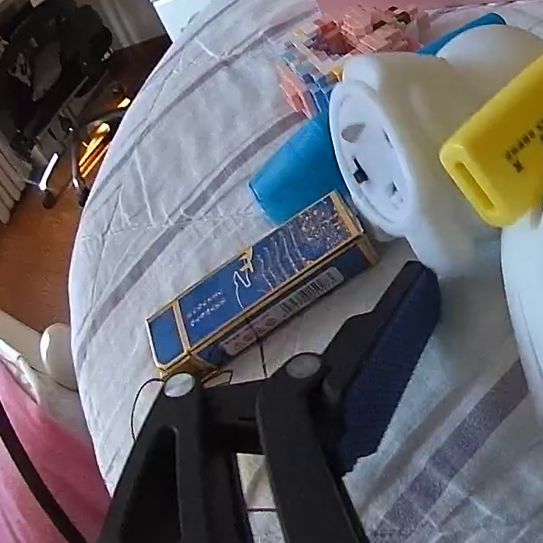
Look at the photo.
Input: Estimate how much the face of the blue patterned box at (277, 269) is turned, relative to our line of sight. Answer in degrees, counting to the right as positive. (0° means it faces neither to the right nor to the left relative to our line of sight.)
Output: -33
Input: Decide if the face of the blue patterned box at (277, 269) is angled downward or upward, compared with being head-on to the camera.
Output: Upward
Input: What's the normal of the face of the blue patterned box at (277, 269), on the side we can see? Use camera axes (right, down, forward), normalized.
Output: x=-0.50, y=-0.44, z=-0.75
